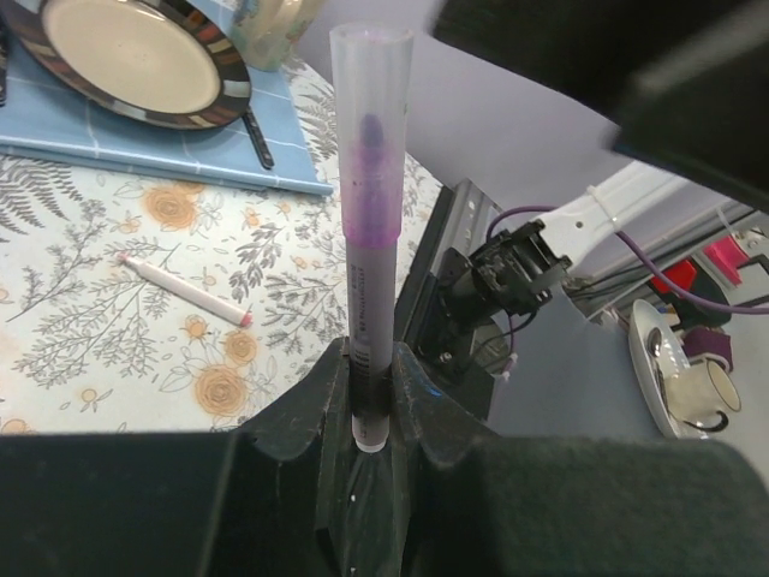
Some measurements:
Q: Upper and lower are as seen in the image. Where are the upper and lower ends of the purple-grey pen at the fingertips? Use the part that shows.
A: (x=375, y=23) and (x=368, y=451)
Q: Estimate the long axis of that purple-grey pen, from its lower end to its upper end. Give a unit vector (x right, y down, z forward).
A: (0.03, -0.75, -0.66)
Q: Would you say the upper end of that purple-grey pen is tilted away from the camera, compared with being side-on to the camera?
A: no
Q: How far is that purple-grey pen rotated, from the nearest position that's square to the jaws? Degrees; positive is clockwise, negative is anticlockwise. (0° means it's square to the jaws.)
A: 1
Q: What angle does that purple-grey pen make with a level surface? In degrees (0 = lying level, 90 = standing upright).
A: 54 deg
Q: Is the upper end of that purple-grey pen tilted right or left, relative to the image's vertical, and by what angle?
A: right by 1 deg
